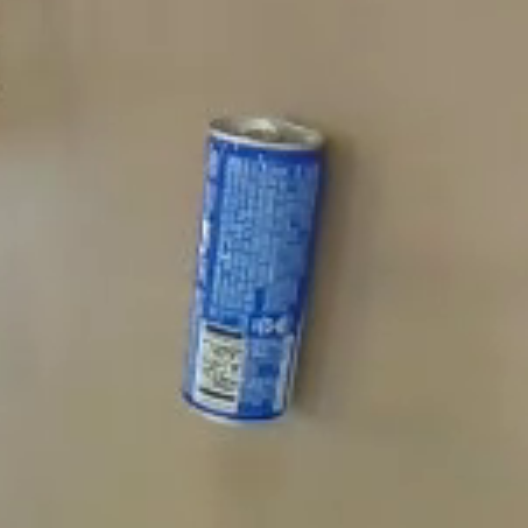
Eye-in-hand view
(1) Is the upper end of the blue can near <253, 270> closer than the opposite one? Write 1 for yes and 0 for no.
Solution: 1
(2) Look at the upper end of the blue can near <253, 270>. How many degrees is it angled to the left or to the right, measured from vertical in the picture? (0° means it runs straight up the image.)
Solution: Right by 7 degrees
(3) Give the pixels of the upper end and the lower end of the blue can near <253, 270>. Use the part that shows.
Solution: <270, 118> and <233, 422>
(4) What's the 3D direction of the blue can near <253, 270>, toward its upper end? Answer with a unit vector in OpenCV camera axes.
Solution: x=0.13, y=-0.95, z=-0.29
